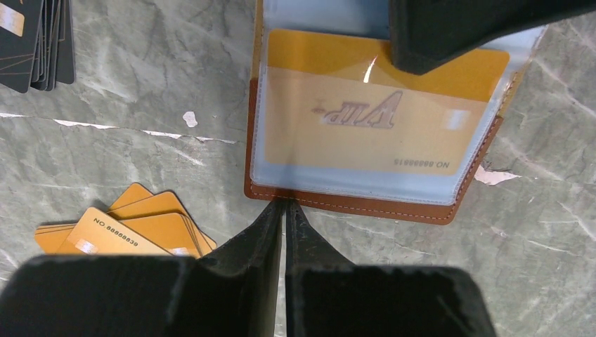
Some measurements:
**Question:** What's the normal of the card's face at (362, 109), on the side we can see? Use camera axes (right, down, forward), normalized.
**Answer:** (-0.03, 0.45, -0.89)

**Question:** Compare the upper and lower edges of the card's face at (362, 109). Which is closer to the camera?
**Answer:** the upper edge

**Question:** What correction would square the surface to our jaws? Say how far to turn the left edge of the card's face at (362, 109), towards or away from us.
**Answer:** turn it 1 degree towards us

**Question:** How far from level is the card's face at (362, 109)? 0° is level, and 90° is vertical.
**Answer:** 1 degree

